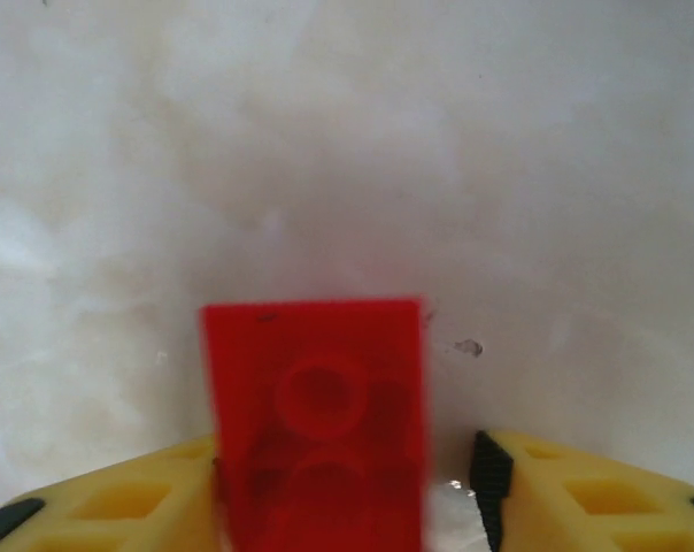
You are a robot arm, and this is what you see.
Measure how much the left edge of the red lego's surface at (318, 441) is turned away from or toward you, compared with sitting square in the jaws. 1° toward
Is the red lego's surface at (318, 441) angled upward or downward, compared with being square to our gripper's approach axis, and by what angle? 22° up
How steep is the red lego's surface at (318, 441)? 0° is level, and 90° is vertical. 9°
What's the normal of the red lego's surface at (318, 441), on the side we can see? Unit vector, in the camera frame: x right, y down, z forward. [-0.02, 0.06, -1.00]
